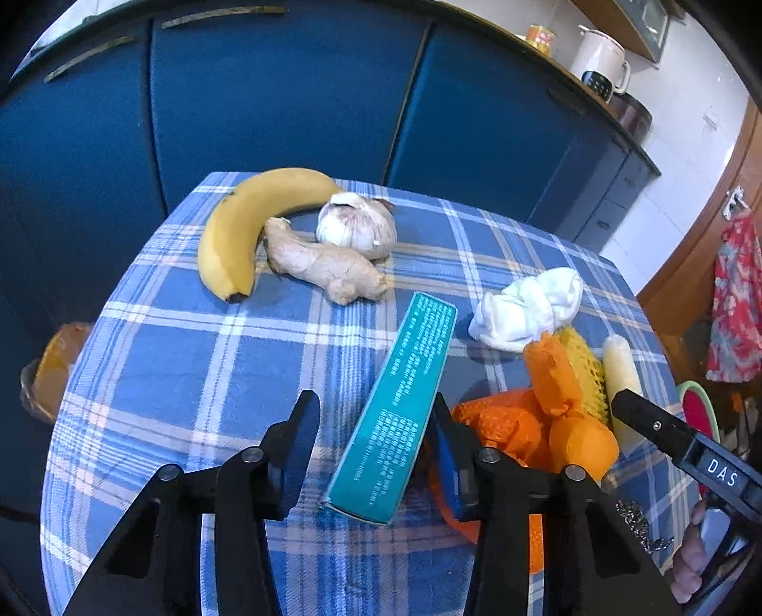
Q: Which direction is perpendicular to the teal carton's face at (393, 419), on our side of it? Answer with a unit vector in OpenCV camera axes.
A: x=0.19, y=-0.64, z=-0.74
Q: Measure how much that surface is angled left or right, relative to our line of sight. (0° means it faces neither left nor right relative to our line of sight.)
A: Right by 14°
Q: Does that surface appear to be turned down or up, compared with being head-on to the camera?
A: Up
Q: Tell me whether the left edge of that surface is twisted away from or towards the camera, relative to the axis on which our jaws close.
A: Towards the camera
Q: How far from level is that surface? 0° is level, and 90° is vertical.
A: 2°
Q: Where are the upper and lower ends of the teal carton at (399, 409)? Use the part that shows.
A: (436, 297) and (356, 518)
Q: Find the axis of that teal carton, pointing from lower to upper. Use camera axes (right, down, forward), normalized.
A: x=0.33, y=-0.67, z=0.67
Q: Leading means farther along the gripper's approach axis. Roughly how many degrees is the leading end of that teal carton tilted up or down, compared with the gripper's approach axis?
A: Up by 33°
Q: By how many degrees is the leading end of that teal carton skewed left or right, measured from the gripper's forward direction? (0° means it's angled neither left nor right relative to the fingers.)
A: Right by 24°
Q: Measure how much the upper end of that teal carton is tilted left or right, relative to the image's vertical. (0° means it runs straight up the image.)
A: Right by 20°
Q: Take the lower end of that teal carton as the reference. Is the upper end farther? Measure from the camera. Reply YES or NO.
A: YES
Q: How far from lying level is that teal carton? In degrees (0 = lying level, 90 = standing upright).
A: 1°
